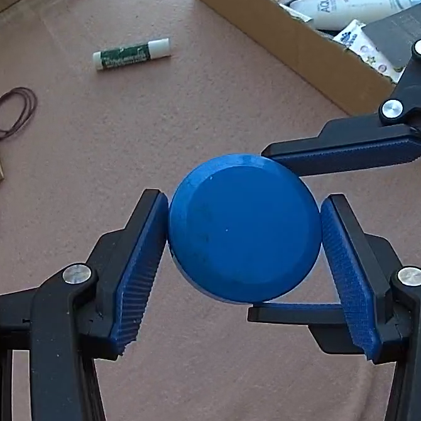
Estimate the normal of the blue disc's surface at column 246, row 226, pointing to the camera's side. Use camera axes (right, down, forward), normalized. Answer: x=0.10, y=-0.25, z=-0.96
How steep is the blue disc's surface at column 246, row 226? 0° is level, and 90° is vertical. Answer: 12 deg
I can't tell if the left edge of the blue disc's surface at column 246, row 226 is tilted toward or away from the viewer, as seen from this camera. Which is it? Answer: Toward the viewer
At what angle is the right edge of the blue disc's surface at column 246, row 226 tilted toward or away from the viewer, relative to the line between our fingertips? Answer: Away from the viewer by 10 deg
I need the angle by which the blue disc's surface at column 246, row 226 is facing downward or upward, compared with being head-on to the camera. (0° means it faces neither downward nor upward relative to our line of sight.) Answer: Upward by 13 deg
